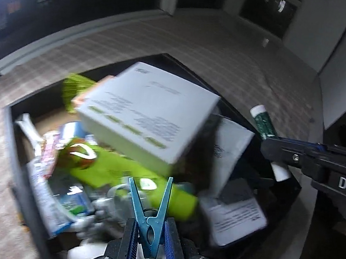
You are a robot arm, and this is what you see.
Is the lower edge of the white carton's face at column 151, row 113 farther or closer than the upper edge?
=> Closer.
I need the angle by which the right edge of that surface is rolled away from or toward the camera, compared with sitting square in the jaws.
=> Away from the camera by 4 degrees.
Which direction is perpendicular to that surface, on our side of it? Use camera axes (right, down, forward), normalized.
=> [0.17, -0.63, -0.75]
